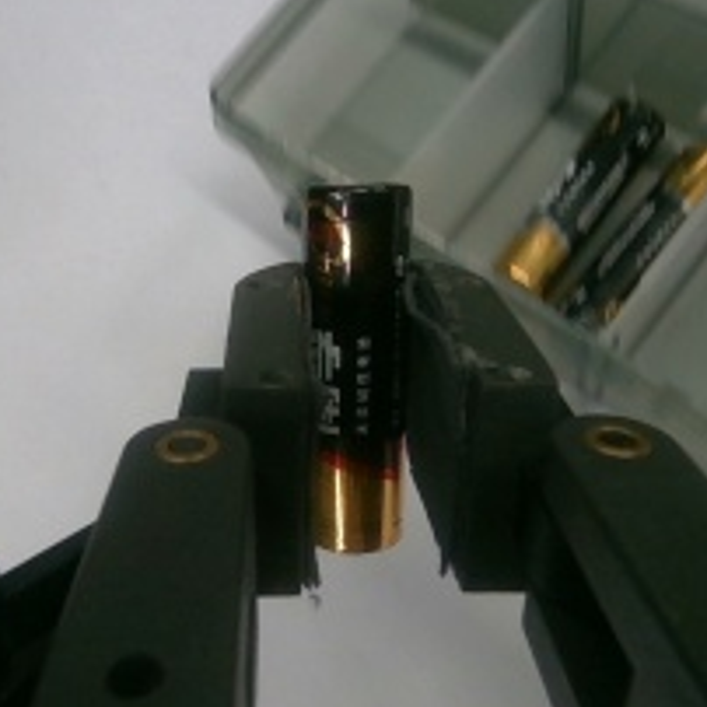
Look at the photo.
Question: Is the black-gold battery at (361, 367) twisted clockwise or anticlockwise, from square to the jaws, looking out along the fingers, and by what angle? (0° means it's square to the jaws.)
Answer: Anticlockwise by 2 degrees

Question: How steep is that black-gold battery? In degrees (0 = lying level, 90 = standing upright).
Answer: 31 degrees

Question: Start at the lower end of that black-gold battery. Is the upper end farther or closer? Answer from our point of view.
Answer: Closer

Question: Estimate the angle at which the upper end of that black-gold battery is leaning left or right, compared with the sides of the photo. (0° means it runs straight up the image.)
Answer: Left by 1 degree

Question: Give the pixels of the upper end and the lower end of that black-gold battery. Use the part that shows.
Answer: (358, 186) and (364, 551)

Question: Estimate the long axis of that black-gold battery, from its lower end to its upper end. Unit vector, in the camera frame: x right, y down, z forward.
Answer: (-0.02, -0.97, -0.24)

